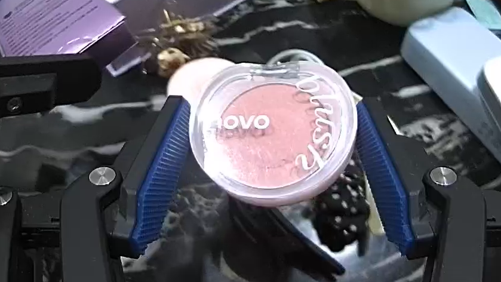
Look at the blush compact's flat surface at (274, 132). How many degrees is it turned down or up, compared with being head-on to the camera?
22 degrees up.
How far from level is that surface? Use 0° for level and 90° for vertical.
14 degrees.
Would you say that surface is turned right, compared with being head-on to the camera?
Nope.
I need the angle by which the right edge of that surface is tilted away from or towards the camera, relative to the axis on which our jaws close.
8 degrees towards.
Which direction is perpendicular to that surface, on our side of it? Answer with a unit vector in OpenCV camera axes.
x=-0.19, y=-0.36, z=-0.91
